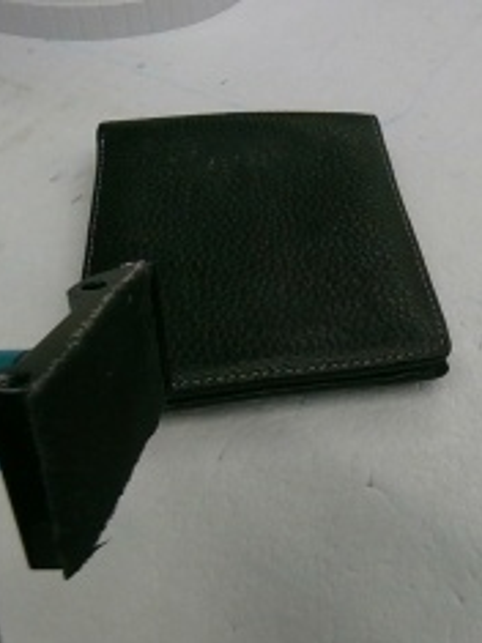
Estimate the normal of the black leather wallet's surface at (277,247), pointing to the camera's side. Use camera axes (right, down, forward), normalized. (-0.09, -0.61, -0.79)
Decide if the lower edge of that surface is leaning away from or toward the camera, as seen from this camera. toward the camera
